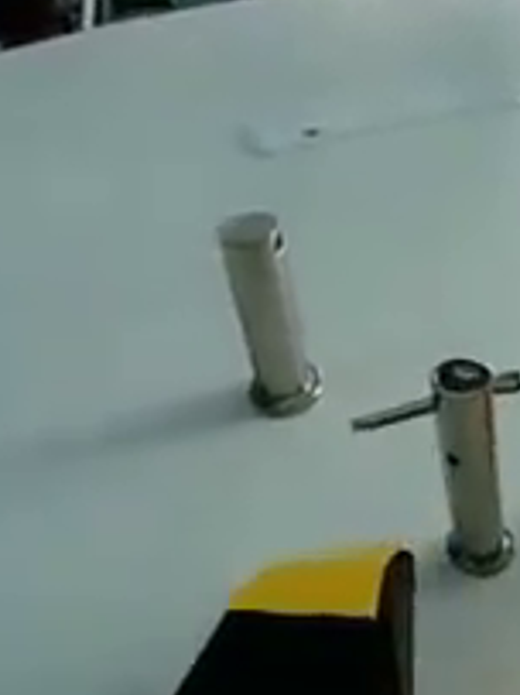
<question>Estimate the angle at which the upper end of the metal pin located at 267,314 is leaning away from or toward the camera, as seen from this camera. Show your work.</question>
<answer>Ends: upper 245,214; lower 293,414
Axis, lower to upper (right, down, forward): (-0.21, -0.79, -0.57)
Result: Toward the camera by 33°.</answer>
